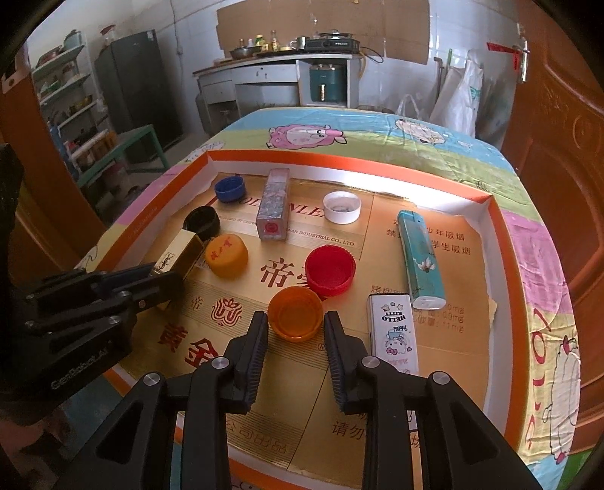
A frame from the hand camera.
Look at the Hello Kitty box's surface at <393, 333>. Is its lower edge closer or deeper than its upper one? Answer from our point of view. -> closer
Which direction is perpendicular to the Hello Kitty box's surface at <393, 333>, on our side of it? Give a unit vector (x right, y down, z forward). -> [-0.08, -0.61, -0.79]
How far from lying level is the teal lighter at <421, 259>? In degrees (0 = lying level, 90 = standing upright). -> 5 deg
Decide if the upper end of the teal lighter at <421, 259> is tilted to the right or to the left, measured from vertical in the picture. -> left
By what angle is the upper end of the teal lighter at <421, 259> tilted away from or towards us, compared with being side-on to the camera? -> 43 deg away
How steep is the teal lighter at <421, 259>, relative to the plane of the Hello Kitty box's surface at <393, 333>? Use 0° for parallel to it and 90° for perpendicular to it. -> 7 deg
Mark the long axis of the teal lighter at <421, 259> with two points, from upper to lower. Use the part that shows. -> <409, 208> and <428, 311>
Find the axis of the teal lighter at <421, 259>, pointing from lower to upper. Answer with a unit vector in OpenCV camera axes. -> [0.19, -0.70, 0.69]
